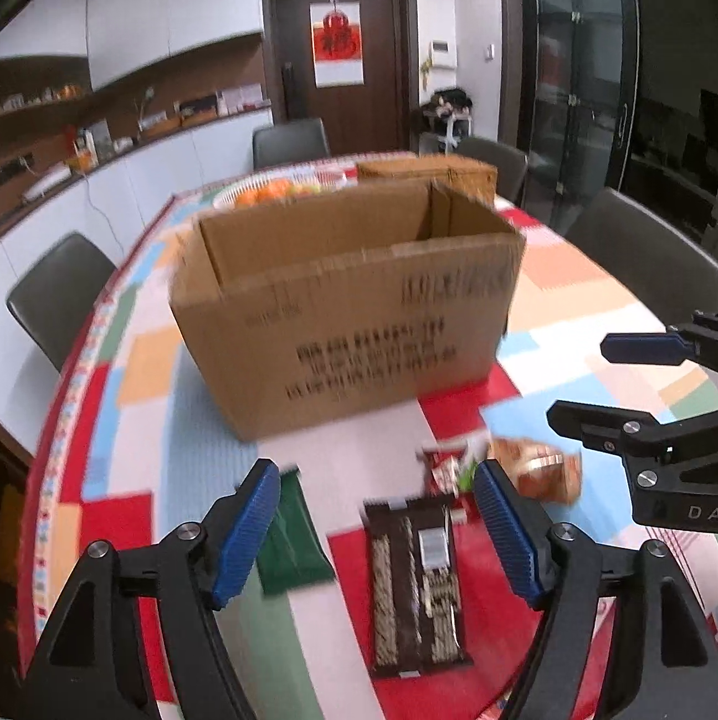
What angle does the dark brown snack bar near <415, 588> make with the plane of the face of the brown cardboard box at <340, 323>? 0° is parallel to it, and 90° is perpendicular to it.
76 deg
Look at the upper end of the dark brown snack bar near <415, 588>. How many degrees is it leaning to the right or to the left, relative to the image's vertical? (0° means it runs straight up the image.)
to the left by 5 deg
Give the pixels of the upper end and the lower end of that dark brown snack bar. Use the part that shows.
<407, 498> and <422, 675>
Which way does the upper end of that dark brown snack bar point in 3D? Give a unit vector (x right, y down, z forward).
(-0.02, -0.74, 0.67)
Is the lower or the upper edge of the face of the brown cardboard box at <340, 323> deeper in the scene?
the lower edge
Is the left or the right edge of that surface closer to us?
the left edge
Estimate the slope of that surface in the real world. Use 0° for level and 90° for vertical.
89 deg
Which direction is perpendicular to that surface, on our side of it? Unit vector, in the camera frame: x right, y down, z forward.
(0.26, 0.69, -0.68)
